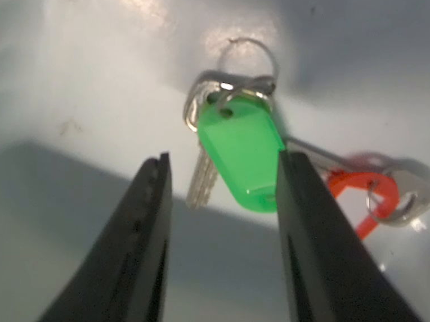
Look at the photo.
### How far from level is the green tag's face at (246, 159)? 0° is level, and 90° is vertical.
7°.

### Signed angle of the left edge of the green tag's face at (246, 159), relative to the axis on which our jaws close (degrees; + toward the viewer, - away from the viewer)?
-2

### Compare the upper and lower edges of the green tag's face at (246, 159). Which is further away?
The lower edge.

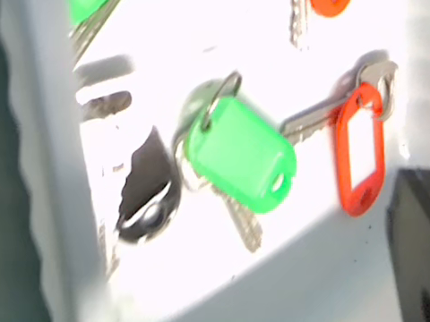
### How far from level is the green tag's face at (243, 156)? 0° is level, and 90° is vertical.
5°.

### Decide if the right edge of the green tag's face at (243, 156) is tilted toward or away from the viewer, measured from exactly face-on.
Away from the viewer.

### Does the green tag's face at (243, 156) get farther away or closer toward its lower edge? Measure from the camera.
Farther away.

